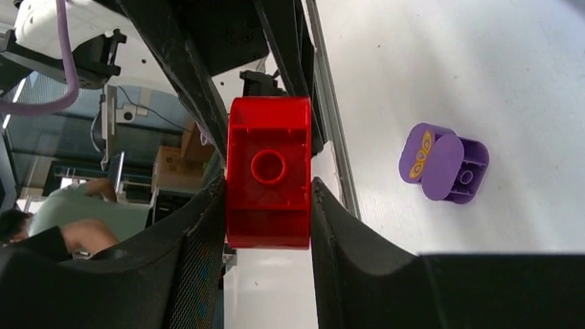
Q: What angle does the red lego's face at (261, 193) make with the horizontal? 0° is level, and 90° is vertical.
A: 66 deg
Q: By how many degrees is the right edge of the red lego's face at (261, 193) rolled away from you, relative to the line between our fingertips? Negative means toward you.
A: -3
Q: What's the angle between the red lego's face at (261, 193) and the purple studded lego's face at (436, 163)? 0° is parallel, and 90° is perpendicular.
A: 65 deg
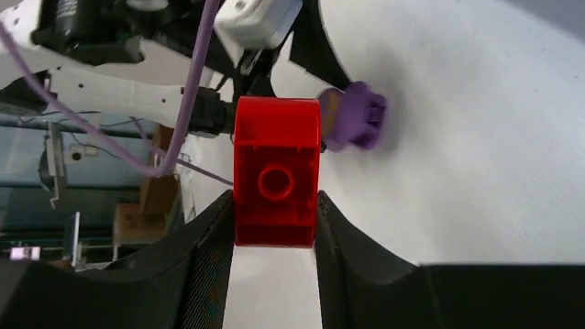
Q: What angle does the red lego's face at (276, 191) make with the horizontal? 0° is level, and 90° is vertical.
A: 63 deg
